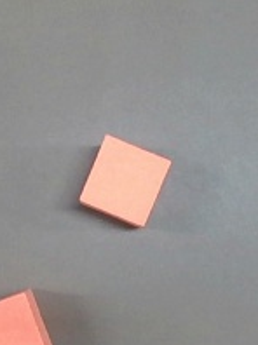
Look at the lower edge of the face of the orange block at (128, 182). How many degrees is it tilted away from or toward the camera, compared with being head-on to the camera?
Toward the camera by 4°
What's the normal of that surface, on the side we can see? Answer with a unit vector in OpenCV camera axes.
x=0.02, y=-0.09, z=-1.00
